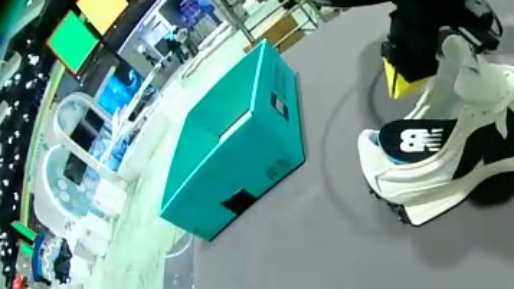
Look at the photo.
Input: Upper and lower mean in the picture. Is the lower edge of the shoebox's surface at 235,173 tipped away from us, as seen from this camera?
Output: Yes
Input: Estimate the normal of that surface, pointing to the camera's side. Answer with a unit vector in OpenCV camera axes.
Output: (0.02, 0.59, -0.80)
